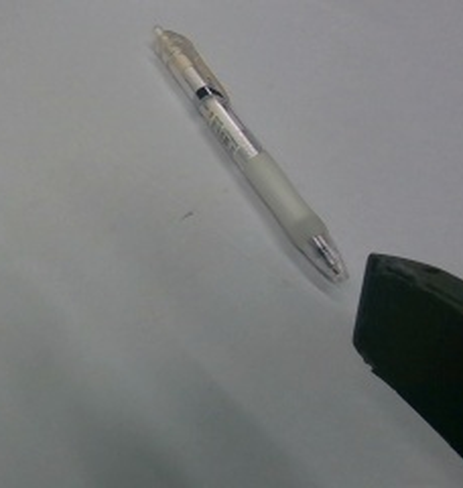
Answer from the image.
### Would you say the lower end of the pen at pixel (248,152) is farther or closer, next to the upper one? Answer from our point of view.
closer

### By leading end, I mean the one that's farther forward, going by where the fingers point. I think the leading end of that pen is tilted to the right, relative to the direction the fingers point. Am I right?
no

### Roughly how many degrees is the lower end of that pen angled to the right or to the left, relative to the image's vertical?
right by 36°

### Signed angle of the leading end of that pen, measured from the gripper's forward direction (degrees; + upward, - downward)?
39

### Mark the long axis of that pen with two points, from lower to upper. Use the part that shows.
(340,281) and (157,25)

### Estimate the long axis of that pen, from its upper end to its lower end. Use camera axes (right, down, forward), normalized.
(0.46, 0.79, -0.40)

